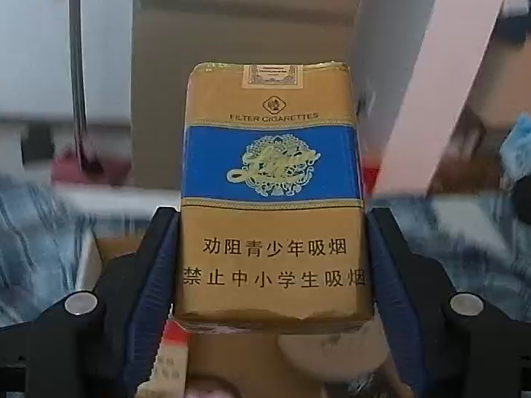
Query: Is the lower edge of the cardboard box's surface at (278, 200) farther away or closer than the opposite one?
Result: closer
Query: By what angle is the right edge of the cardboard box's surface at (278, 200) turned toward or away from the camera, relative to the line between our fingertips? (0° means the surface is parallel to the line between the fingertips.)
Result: toward the camera by 1 deg
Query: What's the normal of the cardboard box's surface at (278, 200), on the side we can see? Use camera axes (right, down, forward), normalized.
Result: (-0.01, -0.38, -0.92)
